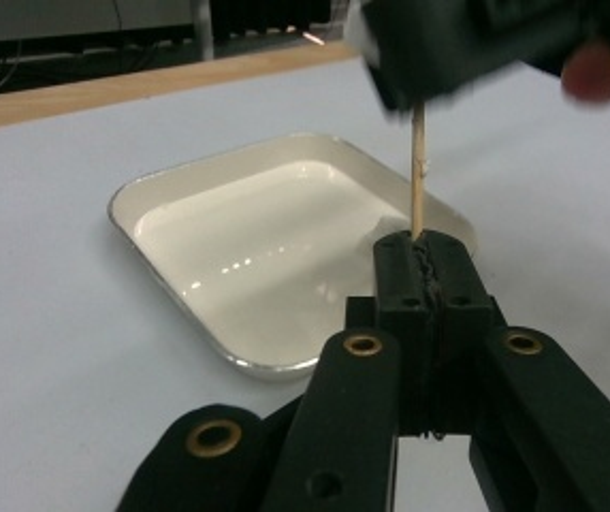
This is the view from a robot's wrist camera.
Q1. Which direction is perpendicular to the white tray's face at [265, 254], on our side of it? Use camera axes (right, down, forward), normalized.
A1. [0.04, -0.74, -0.67]

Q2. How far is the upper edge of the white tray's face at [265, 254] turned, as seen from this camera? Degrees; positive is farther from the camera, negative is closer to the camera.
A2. 48

